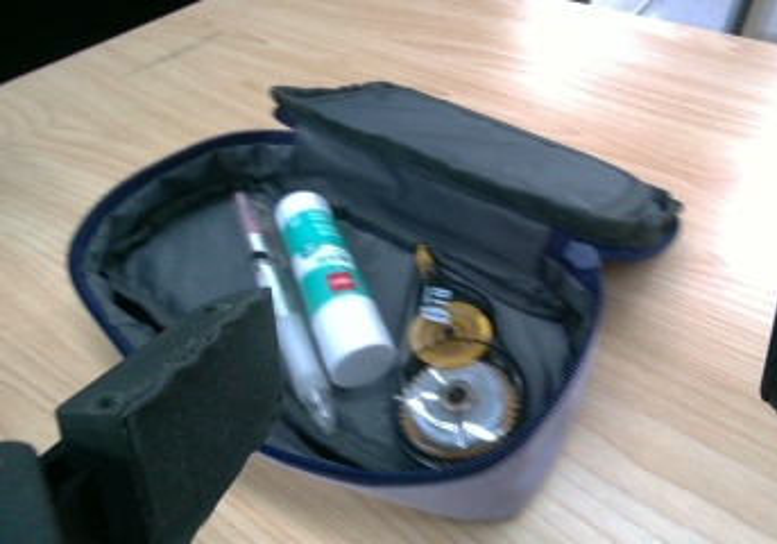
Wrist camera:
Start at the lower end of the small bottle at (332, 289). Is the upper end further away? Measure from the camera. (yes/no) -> Yes
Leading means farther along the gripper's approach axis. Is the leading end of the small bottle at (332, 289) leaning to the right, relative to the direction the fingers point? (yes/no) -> No
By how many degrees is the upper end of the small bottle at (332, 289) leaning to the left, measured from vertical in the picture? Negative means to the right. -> 22
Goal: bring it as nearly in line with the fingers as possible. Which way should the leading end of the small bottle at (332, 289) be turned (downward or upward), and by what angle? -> Turn it 32 degrees down
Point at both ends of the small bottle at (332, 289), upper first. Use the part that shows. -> (292, 193) and (370, 382)
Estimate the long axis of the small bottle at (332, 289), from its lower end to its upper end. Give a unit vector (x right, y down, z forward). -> (-0.35, -0.68, 0.64)
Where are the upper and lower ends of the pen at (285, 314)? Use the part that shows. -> (241, 192) and (328, 433)
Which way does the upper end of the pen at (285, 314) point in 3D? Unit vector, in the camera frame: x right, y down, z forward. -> (-0.37, -0.66, 0.65)
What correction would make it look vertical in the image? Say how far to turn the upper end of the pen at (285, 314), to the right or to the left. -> Turn it 20 degrees right
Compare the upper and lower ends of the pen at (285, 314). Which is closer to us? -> Lower
